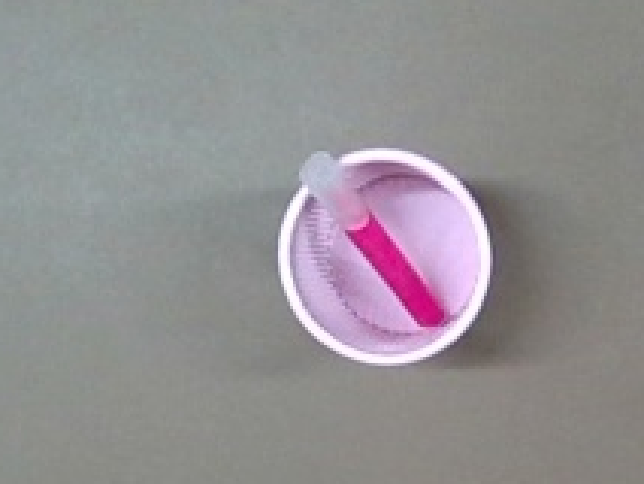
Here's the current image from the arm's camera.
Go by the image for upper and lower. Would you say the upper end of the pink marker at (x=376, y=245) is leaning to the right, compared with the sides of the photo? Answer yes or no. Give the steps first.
Ends: upper (x=310, y=158); lower (x=439, y=328)
Result: No.
